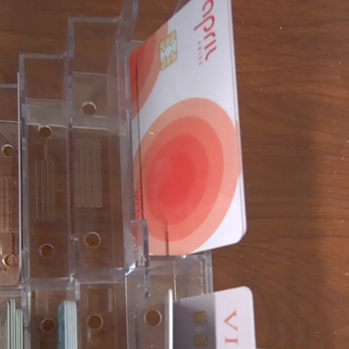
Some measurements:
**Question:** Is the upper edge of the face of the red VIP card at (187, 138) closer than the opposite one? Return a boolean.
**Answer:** False

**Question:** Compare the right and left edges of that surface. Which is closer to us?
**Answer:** Right

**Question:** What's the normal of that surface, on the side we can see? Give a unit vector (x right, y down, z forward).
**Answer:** [-0.66, -0.26, -0.71]

